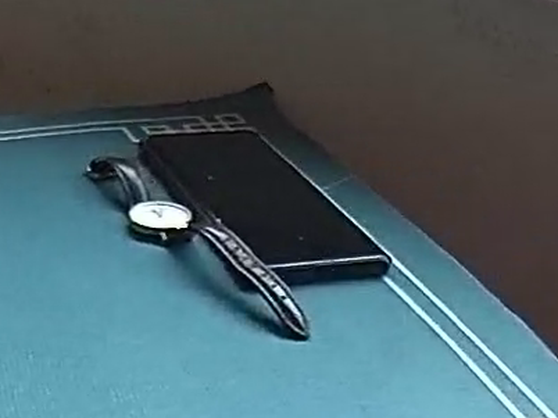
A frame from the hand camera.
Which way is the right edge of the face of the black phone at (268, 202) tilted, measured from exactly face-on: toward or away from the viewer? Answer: Away.
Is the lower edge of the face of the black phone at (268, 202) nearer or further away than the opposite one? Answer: Nearer.
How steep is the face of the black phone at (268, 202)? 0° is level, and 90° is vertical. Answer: 1 degree.
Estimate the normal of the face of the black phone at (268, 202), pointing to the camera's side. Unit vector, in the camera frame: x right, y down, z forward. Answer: [0.17, -0.90, -0.41]
